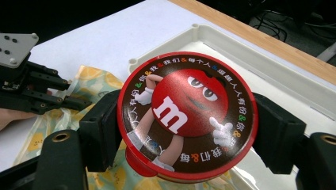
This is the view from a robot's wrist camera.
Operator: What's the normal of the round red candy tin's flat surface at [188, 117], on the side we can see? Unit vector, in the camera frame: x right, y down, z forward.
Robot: (0.01, -0.51, -0.86)
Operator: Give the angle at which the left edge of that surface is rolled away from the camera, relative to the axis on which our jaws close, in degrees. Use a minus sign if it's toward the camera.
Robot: 0
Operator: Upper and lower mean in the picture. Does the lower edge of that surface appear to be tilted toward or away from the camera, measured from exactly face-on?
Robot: Toward the camera.
